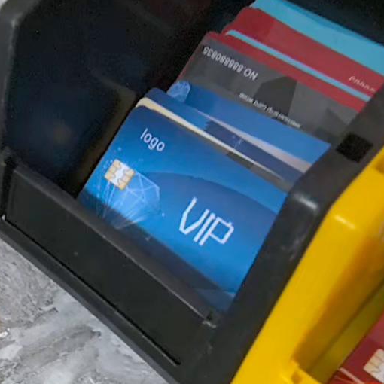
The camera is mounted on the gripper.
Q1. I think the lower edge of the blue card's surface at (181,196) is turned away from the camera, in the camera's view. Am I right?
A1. No

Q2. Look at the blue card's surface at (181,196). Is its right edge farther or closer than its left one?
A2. Closer

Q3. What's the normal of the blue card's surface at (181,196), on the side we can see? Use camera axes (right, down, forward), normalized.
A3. x=-0.23, y=-0.43, z=-0.87

